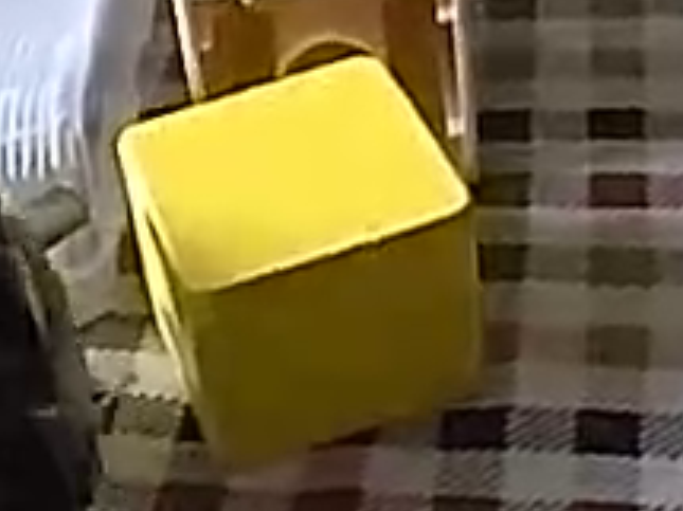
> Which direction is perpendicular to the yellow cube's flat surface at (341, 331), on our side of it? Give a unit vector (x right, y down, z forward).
x=0.30, y=0.56, z=-0.77
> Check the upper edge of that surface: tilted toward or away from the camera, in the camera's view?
toward
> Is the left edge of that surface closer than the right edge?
yes
